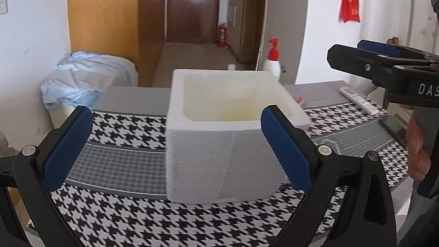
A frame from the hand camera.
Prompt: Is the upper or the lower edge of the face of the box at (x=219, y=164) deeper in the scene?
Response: the lower edge

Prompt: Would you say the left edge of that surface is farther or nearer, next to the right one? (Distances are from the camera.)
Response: nearer

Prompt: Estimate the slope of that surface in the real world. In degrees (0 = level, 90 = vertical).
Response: 90 degrees

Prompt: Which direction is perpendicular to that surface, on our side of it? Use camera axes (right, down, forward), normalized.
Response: (0.15, 0.60, -0.79)

